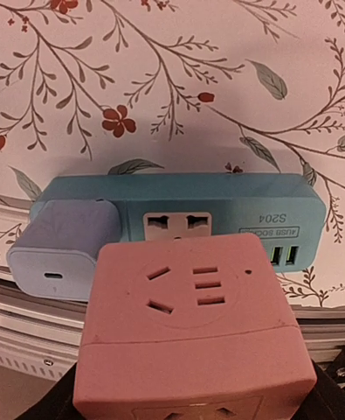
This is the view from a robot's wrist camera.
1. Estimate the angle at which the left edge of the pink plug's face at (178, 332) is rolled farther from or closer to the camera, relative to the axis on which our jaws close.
0 degrees
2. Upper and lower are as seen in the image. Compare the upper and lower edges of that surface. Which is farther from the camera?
The upper edge
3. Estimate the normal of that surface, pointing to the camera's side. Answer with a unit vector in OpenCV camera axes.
(-0.06, -0.83, -0.55)
